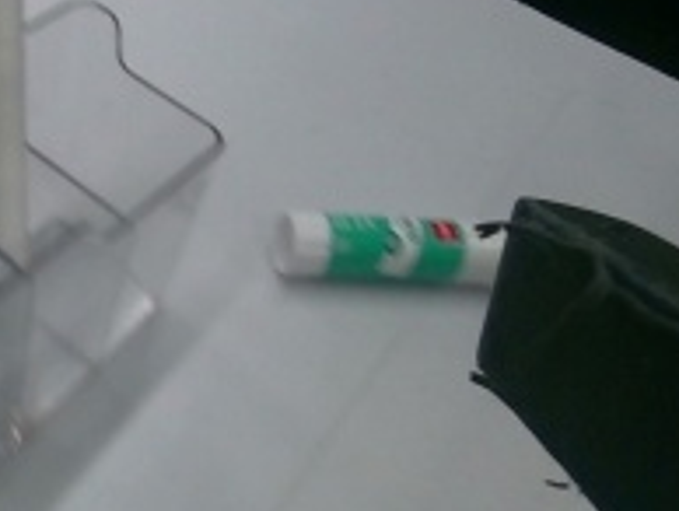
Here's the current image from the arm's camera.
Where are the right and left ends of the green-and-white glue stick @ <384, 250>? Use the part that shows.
<504, 255> and <275, 244>
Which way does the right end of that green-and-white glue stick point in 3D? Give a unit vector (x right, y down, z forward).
x=0.91, y=0.05, z=0.40
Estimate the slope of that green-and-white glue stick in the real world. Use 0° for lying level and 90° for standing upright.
1°
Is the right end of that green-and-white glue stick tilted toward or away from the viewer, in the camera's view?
Away
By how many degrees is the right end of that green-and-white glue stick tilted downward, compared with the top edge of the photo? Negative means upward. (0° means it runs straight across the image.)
3
